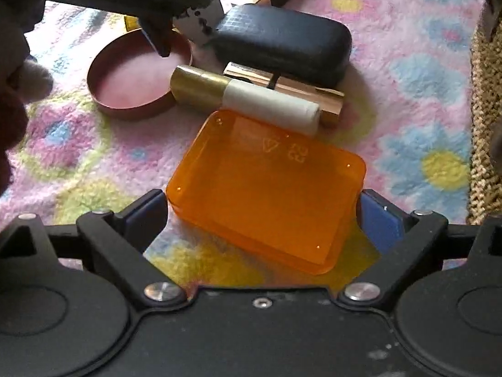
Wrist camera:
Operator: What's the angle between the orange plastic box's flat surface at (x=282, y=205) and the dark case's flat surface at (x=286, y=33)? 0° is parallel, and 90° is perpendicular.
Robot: 3 degrees
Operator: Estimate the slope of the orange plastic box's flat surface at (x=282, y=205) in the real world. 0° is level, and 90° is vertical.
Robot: 4 degrees
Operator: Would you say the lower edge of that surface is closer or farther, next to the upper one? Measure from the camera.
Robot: Closer
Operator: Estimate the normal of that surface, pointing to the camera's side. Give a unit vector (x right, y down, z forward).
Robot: [-0.09, -0.34, -0.94]
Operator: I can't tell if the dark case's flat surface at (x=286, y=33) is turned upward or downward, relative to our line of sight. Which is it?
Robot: Up
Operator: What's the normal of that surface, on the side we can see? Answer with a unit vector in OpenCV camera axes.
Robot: [-0.14, -0.36, -0.92]
